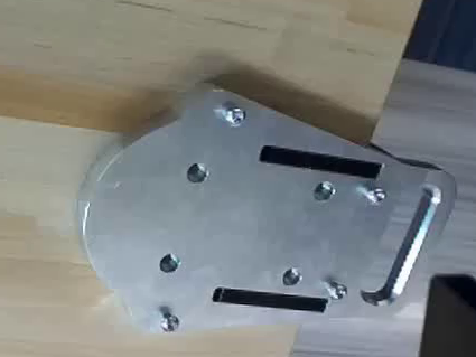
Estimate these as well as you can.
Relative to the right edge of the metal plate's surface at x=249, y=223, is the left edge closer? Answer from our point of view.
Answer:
yes
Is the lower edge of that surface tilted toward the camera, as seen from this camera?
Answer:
no
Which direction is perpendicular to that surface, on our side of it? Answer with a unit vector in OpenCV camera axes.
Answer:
x=0.41, y=0.38, z=-0.83
